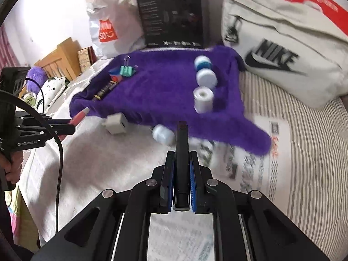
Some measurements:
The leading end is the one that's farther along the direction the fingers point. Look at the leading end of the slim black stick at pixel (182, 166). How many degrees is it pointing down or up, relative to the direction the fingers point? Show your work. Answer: Ends: upper (182, 121); lower (182, 211)
Axis, lower to upper (right, down, forward): x=0.03, y=-0.86, z=0.50
Fingers: x=0.05, y=-0.33, z=0.94
Result: Up by 40°
